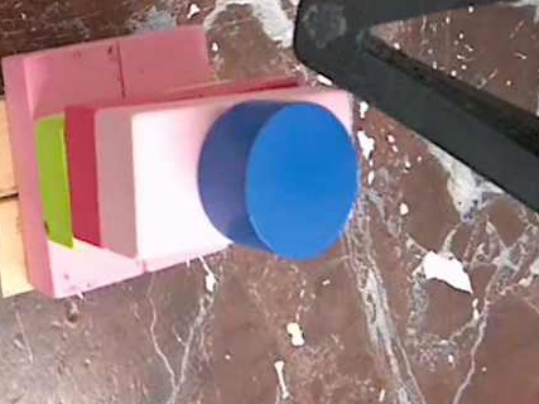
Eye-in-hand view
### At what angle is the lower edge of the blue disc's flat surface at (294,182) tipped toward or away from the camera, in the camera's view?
away by 8°

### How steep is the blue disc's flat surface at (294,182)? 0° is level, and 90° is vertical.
2°

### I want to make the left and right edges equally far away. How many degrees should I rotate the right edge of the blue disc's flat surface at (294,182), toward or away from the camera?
turn it toward the camera by 42°

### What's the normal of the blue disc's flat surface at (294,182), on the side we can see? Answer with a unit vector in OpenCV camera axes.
x=0.65, y=0.12, z=-0.75

